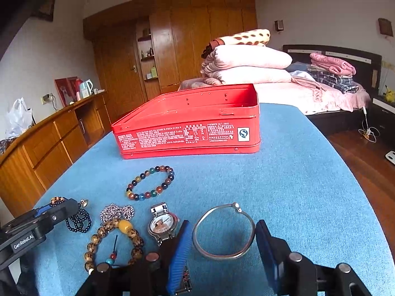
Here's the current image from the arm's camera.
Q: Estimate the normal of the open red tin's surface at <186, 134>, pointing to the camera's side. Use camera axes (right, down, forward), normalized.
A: (-0.25, 0.48, -0.84)
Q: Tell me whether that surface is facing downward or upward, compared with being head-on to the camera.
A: down
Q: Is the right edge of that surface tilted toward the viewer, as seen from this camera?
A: yes
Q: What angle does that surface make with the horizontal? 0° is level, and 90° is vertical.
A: 90°
